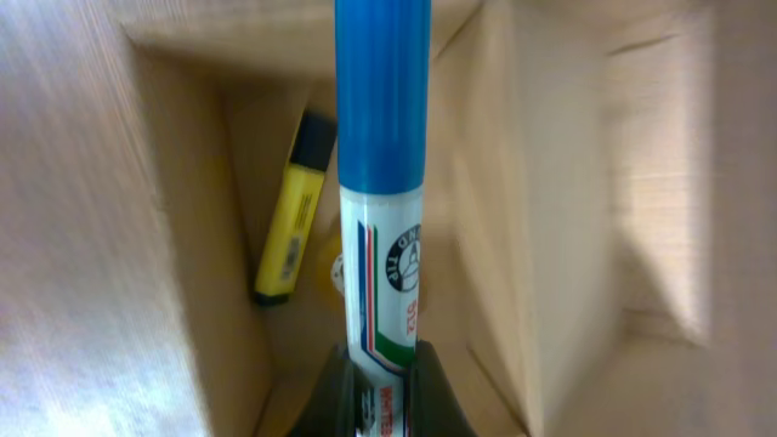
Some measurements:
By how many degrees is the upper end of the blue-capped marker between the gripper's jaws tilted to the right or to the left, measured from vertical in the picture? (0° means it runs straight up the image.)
0 degrees
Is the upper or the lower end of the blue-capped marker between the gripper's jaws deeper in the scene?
lower
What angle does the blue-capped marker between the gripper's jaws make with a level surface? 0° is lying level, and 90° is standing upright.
8 degrees
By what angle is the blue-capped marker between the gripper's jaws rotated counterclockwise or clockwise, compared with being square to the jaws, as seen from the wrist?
0 degrees
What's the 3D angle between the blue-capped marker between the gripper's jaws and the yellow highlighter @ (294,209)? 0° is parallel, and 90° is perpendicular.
19 degrees
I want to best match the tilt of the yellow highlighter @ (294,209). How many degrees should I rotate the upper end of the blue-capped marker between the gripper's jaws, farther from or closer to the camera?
turn it 10 degrees farther from the camera
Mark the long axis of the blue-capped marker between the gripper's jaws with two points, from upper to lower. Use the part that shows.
(381,0) and (381,435)
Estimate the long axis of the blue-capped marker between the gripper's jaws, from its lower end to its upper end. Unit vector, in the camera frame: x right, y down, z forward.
[0.01, -0.96, -0.27]
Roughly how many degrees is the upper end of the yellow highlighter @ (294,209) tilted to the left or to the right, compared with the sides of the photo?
15 degrees right
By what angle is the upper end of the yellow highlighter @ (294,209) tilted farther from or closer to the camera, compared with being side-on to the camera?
8 degrees closer
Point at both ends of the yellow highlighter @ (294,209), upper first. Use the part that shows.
(320,114) and (268,306)
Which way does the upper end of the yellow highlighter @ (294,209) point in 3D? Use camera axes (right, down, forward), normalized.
[0.28, -0.96, -0.09]
